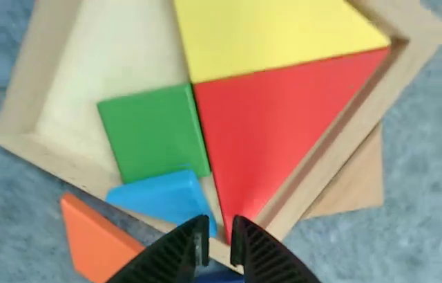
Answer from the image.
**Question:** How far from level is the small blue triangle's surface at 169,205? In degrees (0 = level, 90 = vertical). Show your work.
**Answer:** Normal (right, down, forward): [-0.03, 0.61, -0.79]
Up: [-0.04, 0.29, -0.96]
Result: 21 degrees

